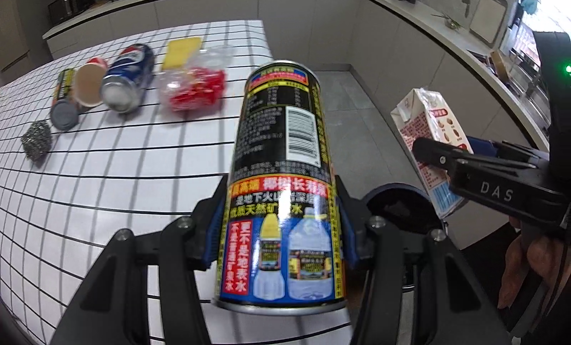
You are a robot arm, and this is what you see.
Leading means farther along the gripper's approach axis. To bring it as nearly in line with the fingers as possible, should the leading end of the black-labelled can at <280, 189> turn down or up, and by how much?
Turn it 36 deg down.
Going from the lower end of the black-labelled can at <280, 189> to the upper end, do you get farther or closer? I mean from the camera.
Farther.
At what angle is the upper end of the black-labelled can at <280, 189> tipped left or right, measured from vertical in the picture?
0 deg.
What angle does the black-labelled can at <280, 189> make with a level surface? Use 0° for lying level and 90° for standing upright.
6 deg.
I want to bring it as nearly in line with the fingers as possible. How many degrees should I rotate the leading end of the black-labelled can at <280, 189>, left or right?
0 deg.
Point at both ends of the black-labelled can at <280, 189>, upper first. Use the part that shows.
<279, 60> and <281, 315>
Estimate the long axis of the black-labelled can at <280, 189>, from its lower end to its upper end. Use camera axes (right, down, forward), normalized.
[-0.02, -0.90, 0.45]
